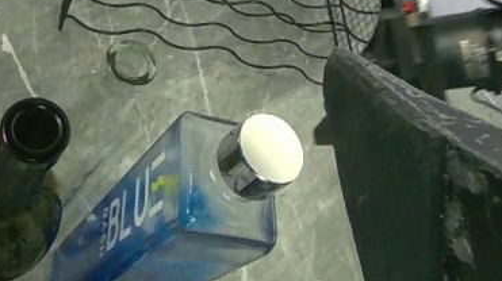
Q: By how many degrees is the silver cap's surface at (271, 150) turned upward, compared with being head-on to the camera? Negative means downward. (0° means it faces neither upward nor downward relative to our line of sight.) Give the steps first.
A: Normal (right, down, forward): x=0.37, y=-0.35, z=-0.86
Result: 21
